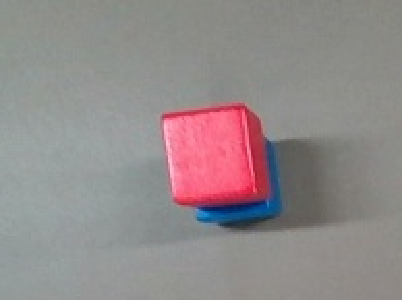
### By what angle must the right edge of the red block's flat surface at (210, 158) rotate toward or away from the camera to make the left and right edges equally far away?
Turn it away from the camera by 17°.

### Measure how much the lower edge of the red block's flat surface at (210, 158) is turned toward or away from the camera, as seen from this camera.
Toward by 2°.

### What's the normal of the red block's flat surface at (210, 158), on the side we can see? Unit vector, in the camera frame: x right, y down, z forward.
[-0.31, -0.05, -0.95]

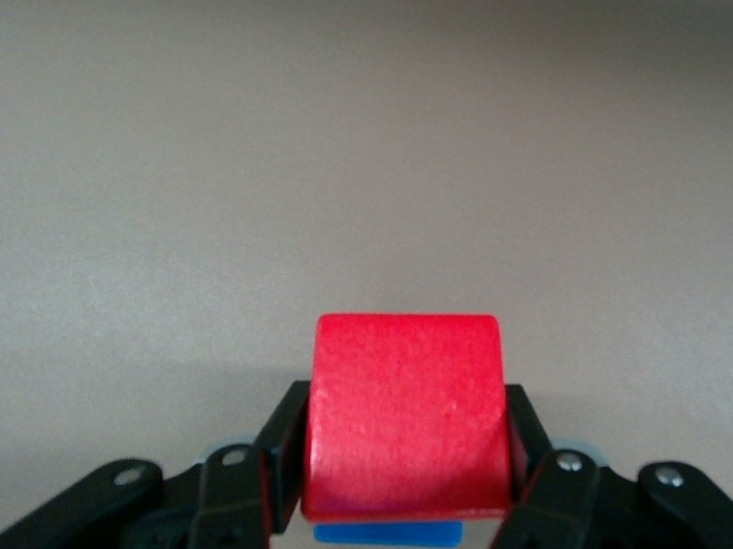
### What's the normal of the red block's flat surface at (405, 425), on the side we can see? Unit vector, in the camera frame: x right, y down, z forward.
[-0.04, -0.37, -0.93]

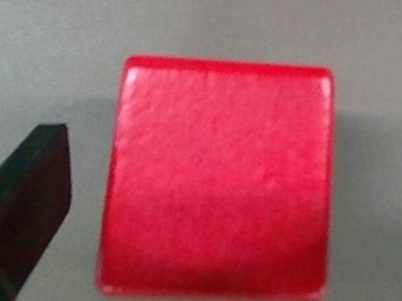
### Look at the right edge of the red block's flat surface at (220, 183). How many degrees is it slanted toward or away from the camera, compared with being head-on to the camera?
Toward by 3°.

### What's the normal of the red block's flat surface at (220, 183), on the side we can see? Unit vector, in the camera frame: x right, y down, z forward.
[-0.08, 0.06, -0.99]

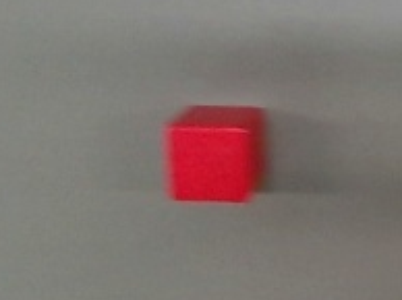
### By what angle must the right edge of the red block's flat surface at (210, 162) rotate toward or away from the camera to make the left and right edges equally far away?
Turn it away from the camera by 15°.

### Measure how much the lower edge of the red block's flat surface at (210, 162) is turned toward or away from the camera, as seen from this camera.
Away by 15°.

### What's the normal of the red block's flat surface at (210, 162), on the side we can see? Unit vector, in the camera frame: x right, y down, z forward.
[-0.25, 0.24, -0.94]

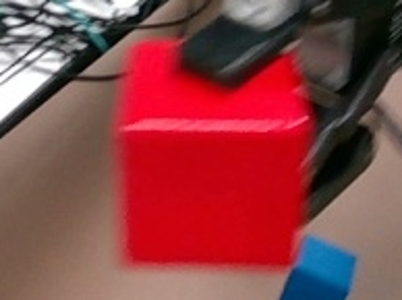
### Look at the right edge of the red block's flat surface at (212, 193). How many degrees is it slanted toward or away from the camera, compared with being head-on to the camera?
Away by 3°.

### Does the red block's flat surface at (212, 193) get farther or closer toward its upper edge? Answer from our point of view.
Closer.

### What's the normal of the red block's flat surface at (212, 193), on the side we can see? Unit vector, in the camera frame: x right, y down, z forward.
[0.03, 0.51, -0.86]

